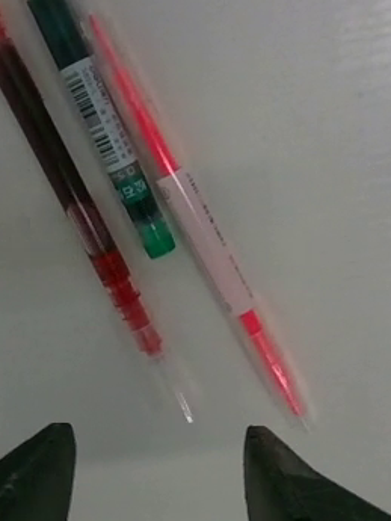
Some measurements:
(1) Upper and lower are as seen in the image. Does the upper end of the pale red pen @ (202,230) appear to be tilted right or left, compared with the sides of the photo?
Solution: left
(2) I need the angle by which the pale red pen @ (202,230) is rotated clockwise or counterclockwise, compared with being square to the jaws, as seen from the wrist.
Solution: counterclockwise by 30°
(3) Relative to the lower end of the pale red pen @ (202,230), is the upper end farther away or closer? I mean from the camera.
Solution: closer
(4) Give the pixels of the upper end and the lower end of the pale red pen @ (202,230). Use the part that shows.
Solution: (88,16) and (302,420)
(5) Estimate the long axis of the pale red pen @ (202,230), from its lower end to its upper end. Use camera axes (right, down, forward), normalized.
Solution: (-0.47, -0.85, -0.25)
